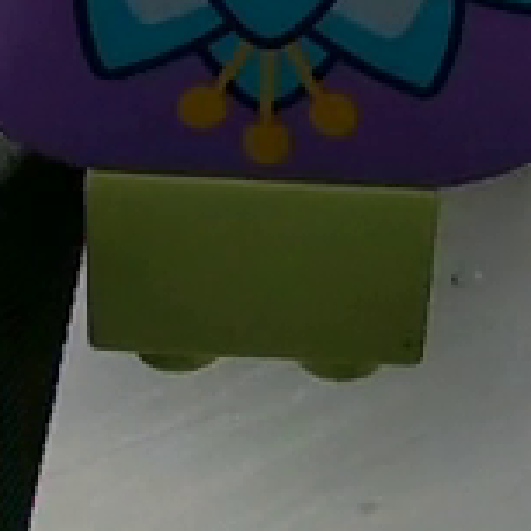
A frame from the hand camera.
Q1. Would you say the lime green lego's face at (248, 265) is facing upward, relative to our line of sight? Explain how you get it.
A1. Normal (right, down, forward): x=-0.06, y=0.58, z=-0.81
Result: No

